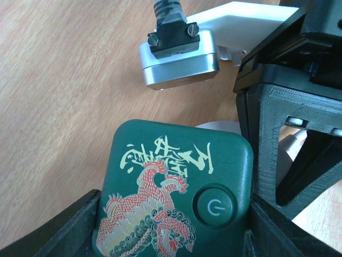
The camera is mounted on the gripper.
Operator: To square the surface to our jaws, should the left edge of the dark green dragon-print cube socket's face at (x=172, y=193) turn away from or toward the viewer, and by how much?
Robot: Turn it 5° toward the viewer
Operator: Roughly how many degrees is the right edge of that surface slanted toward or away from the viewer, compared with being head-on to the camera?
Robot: 5° toward the viewer
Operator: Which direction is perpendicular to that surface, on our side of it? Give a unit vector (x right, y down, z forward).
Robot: [-0.09, -0.19, -0.98]
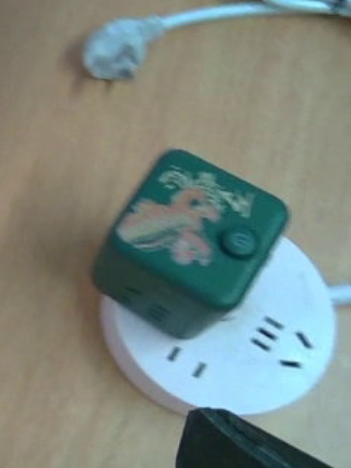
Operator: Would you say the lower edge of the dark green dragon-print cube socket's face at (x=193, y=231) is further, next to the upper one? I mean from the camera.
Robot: No
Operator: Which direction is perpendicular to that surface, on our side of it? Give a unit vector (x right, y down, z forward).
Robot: [0.26, -0.37, -0.89]
